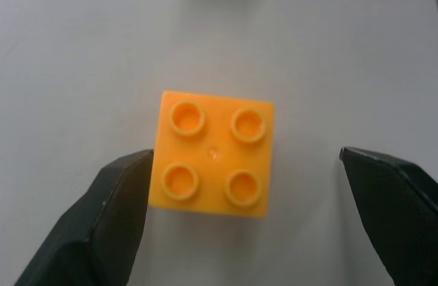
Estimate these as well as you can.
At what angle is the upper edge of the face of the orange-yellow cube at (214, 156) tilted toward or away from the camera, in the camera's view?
4° away from the camera
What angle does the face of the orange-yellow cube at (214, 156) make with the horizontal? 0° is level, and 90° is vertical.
1°
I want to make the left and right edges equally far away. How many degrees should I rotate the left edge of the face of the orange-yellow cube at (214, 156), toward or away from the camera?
Turn it 1° toward the camera
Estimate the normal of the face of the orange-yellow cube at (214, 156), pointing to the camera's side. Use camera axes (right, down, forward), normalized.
x=0.00, y=-0.12, z=-0.99
